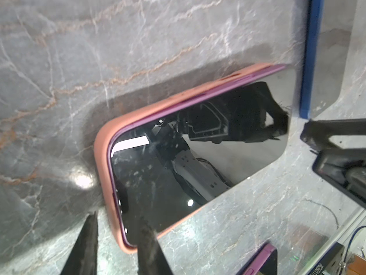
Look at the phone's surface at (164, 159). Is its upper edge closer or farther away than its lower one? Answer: closer
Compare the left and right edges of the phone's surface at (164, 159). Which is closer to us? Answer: left
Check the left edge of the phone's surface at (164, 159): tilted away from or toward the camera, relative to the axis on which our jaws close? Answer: toward
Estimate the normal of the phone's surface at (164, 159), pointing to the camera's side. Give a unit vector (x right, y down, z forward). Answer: (0.67, 0.30, -0.67)
